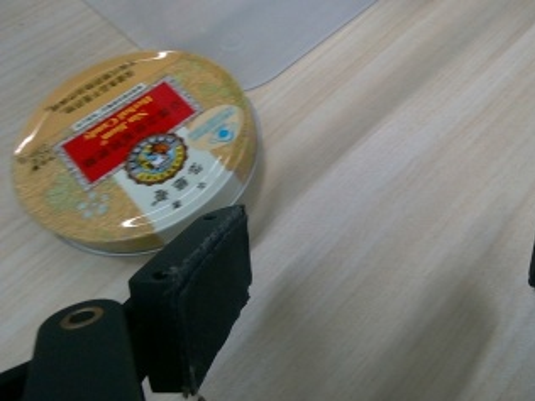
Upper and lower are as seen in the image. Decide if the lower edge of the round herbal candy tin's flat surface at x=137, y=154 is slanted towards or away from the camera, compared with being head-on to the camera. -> Towards the camera.
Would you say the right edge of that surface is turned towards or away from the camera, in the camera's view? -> Towards the camera.
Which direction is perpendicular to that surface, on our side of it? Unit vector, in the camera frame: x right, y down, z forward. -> (-0.21, -0.42, -0.89)
